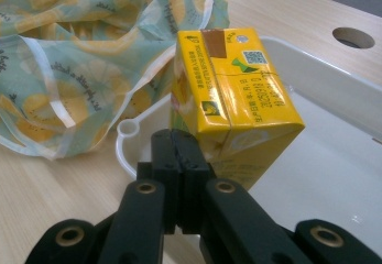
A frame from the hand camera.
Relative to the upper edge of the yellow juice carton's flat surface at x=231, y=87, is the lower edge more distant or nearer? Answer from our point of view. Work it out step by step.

Normal (right, down, forward): x=0.08, y=-0.46, z=-0.88
Result: nearer

